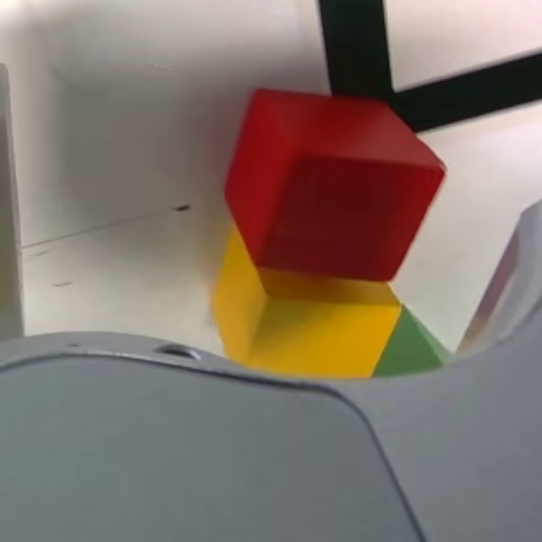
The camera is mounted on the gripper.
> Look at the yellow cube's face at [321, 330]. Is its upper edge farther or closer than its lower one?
closer
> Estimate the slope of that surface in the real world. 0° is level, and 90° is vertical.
4°
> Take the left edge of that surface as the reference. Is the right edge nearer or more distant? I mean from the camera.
more distant
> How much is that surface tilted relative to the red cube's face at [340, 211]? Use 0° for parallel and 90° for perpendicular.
5°
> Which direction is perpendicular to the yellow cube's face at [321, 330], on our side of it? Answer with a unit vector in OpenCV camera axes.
[0.20, 0.68, -0.70]
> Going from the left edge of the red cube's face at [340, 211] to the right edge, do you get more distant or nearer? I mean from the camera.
more distant
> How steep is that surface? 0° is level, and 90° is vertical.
5°
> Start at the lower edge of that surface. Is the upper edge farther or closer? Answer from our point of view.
closer
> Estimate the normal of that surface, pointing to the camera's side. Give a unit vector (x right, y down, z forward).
[0.18, 0.62, -0.76]
